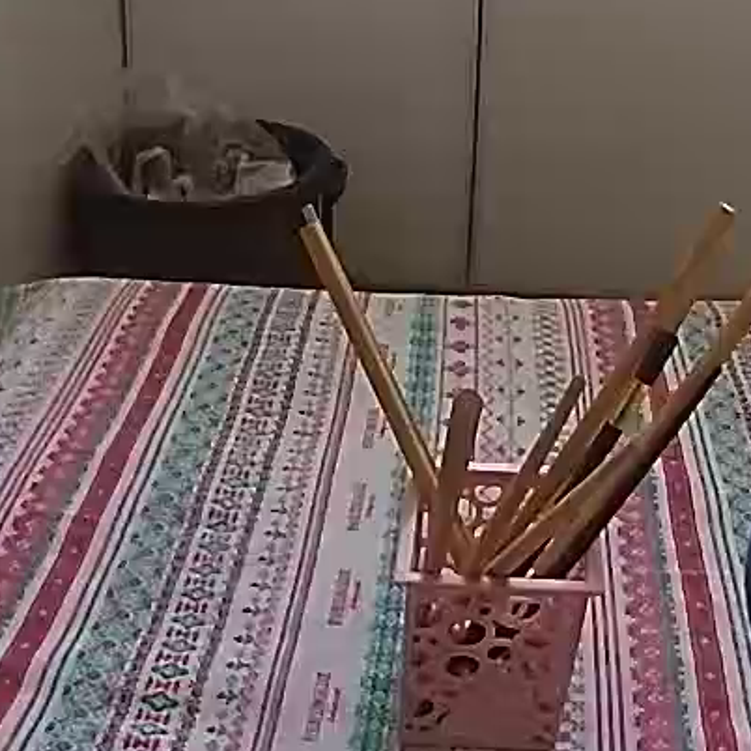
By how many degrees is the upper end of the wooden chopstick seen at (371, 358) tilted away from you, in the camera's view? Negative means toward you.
-3
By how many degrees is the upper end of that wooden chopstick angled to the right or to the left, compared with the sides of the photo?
25 degrees left
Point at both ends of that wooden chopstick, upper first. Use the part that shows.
(302, 214) and (439, 502)
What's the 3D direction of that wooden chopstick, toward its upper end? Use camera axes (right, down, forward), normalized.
[-0.43, -0.90, -0.07]
